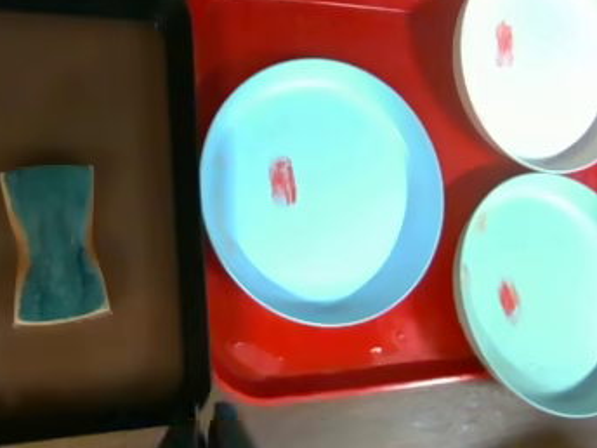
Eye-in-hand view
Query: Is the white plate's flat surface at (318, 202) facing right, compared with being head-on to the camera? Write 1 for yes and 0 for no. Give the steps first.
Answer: Normal (right, down, forward): x=0.41, y=-0.11, z=-0.90
Result: 1
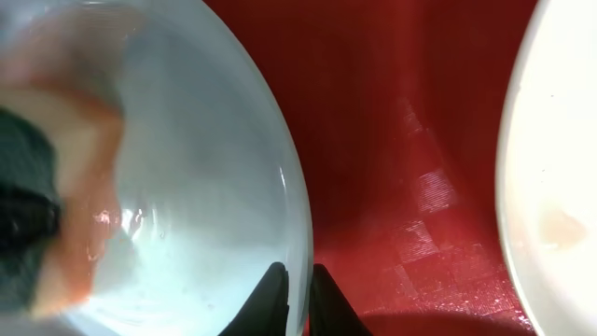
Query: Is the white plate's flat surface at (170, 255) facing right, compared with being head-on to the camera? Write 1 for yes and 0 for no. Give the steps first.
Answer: Normal (right, down, forward): x=-0.20, y=0.19, z=-0.96
Result: 0
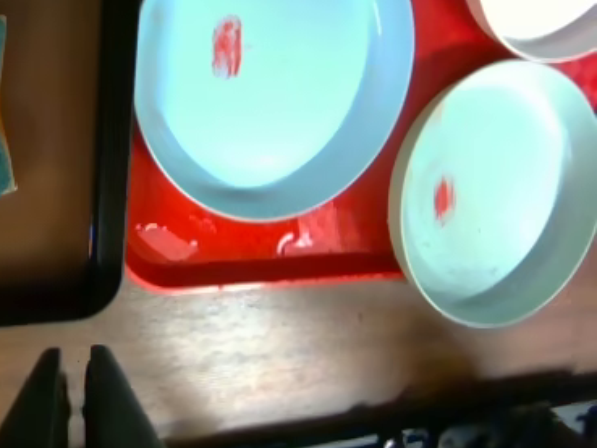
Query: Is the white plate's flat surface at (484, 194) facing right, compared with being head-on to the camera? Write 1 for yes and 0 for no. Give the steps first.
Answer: Normal (right, down, forward): x=0.60, y=0.20, z=-0.77
Result: 1
